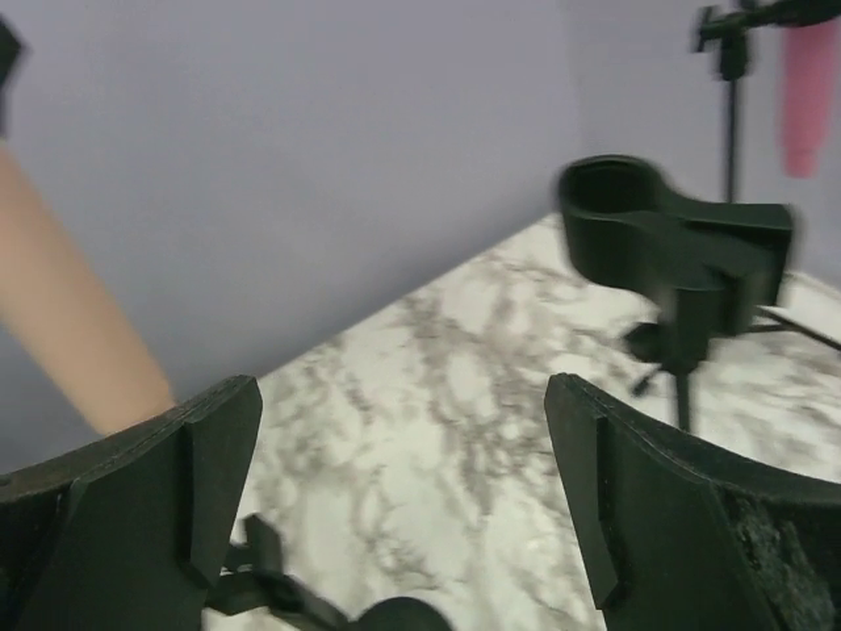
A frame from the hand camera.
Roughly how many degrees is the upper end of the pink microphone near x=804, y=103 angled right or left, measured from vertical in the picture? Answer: right by 1°
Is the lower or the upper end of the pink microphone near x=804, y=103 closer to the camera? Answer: upper
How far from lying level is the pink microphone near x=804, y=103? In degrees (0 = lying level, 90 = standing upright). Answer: 82°
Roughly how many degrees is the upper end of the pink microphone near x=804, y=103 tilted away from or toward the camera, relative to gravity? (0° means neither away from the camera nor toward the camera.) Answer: toward by 6°
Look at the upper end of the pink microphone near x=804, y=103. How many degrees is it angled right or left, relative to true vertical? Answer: left by 5°
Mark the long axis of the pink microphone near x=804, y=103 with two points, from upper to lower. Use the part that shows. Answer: x=806, y=22 and x=802, y=177
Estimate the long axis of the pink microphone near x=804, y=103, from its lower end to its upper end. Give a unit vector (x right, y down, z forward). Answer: (-0.46, -0.63, -0.63)
